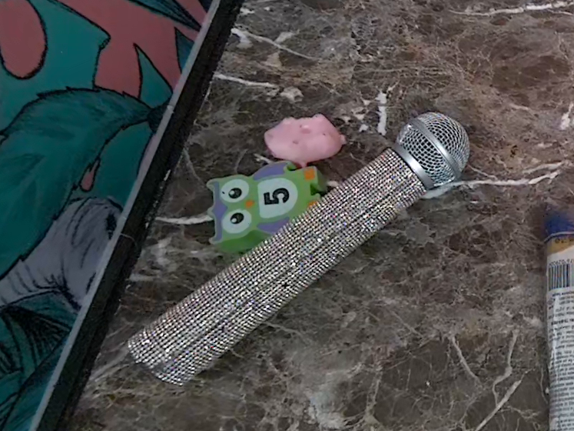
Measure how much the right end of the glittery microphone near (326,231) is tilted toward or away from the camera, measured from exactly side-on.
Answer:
4 deg toward the camera
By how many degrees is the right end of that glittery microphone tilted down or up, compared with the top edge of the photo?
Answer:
37 deg up
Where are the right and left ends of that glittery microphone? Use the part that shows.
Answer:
(462,128) and (147,368)
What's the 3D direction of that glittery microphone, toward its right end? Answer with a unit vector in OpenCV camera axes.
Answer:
x=0.76, y=-0.64, z=-0.09
